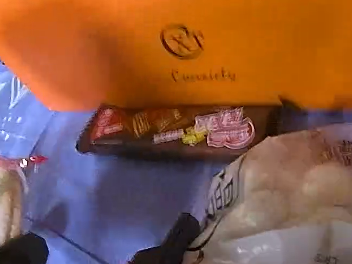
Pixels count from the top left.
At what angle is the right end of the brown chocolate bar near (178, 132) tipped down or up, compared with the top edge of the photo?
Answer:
up by 1 degree
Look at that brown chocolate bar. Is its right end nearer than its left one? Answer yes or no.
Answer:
yes
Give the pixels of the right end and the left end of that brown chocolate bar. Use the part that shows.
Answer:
(283, 130) and (75, 133)
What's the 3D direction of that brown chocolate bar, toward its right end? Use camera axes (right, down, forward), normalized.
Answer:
x=0.82, y=-0.01, z=-0.57
